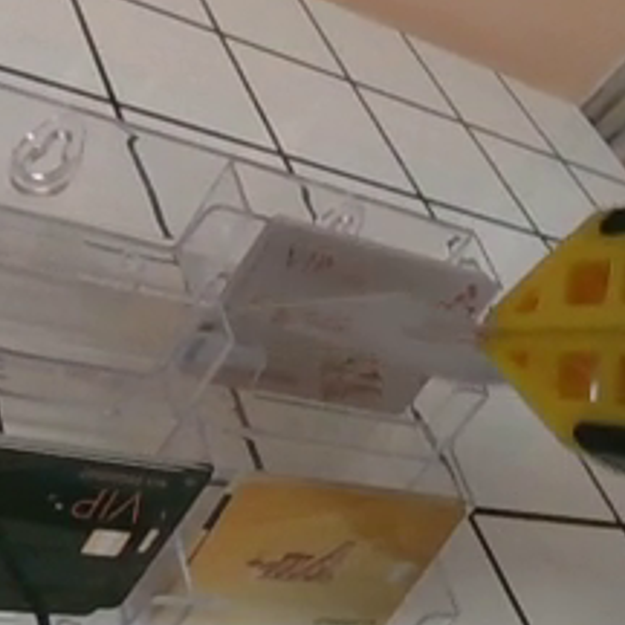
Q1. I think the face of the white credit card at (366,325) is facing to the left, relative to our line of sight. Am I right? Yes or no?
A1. no

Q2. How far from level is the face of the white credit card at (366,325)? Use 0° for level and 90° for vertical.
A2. 77°

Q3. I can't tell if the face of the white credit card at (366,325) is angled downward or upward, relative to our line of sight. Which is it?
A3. down

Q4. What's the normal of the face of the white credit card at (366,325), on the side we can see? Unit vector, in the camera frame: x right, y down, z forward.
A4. (0.36, 0.56, -0.75)

